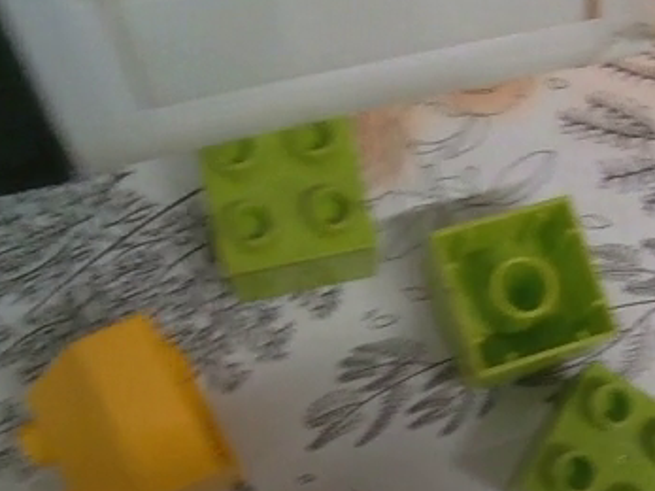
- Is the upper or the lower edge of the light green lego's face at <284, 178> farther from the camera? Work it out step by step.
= Normal (right, down, forward): [-0.02, -0.32, -0.95]
Result: the upper edge
